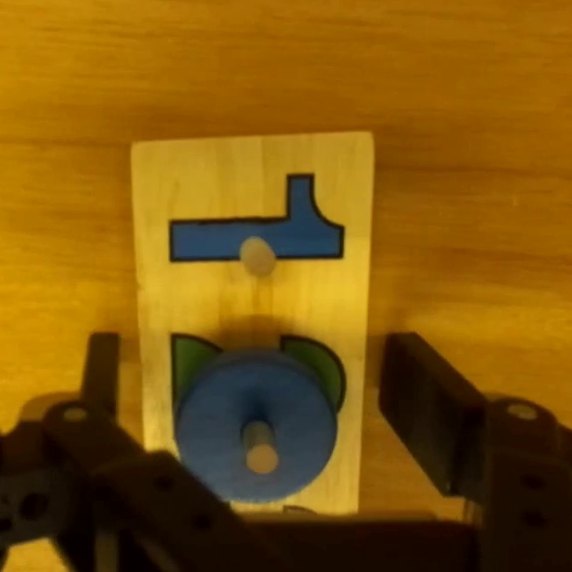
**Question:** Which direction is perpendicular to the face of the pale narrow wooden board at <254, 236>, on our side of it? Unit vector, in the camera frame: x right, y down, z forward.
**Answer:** (0.12, 0.24, -0.96)

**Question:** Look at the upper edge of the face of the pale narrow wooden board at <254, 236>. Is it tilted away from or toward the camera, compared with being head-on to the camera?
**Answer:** toward the camera

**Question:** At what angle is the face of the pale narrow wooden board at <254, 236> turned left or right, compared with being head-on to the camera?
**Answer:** right by 4 degrees

